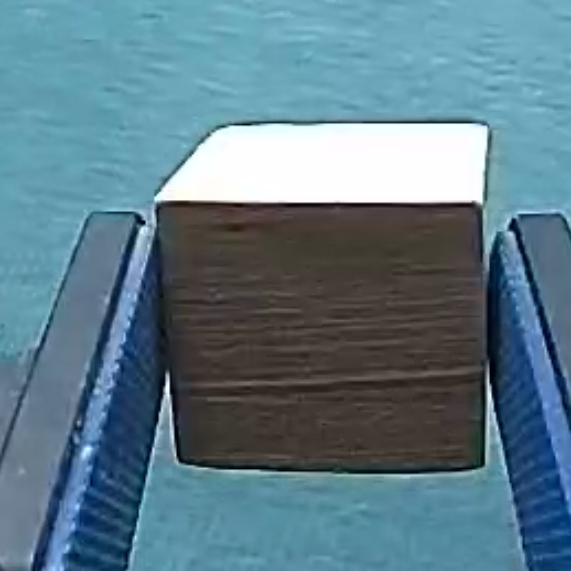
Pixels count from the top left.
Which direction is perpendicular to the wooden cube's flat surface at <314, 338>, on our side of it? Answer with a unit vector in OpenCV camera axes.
[-0.16, 0.38, -0.91]
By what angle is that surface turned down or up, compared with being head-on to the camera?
down by 25 degrees
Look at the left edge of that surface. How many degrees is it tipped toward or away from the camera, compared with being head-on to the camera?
away from the camera by 9 degrees
